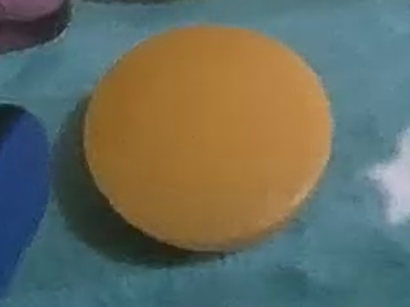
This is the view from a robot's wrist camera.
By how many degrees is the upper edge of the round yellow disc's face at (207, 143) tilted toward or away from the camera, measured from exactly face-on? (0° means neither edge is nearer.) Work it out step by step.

Normal (right, down, forward): [-0.12, -0.41, -0.91]
Result: Away by 25°

